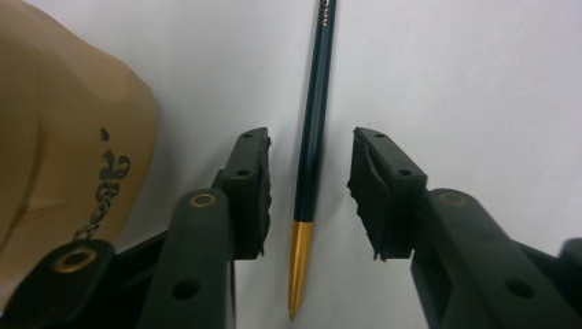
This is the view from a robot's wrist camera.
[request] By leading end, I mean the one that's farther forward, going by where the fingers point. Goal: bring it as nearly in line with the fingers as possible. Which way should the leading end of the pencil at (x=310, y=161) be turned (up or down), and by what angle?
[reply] Turn it down by 74°.
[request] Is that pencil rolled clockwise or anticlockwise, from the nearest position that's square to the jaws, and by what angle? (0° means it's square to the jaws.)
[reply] Clockwise by 7°.
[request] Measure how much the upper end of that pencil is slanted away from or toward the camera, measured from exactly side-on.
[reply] Toward by 1°.
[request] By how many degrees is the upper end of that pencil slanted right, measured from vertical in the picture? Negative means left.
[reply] 7
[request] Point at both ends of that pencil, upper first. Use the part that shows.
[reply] (x=328, y=0) and (x=291, y=318)
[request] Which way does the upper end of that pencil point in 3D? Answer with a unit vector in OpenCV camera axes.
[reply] [0.11, -0.99, -0.03]
